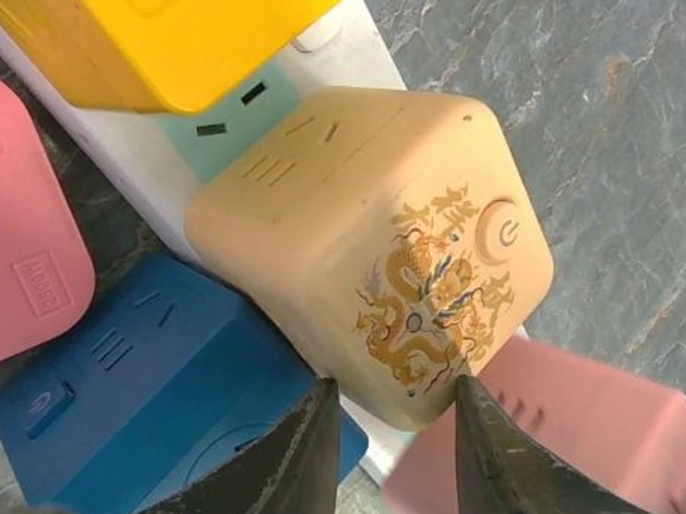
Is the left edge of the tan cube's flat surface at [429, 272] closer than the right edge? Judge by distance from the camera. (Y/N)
Y
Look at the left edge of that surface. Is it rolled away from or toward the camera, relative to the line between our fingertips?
Toward.
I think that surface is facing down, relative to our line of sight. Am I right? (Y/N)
Y
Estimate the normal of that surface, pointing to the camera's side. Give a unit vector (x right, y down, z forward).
(0.52, 0.20, -0.83)
